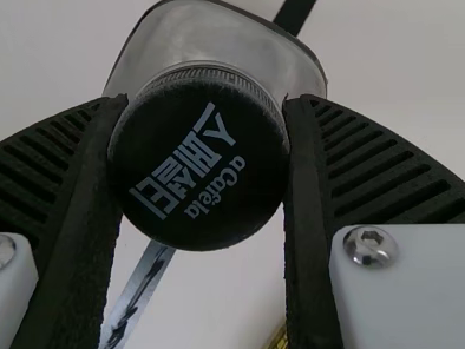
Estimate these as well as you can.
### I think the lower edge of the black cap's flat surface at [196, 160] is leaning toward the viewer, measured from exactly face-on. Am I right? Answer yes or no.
no

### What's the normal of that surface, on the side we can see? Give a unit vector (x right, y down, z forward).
(-0.04, 0.40, -0.92)

